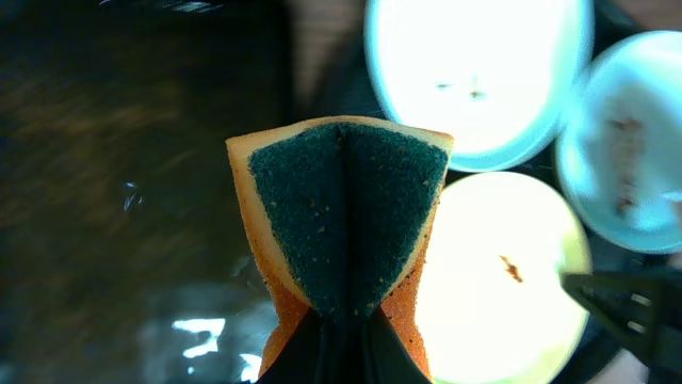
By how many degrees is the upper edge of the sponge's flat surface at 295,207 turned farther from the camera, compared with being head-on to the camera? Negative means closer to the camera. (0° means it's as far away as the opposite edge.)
0
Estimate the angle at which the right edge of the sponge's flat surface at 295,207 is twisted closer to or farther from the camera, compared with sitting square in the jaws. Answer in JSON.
{"direction": "farther", "degrees": 4}
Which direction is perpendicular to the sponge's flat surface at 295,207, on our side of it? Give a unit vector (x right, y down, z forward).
(0.07, -0.05, -1.00)
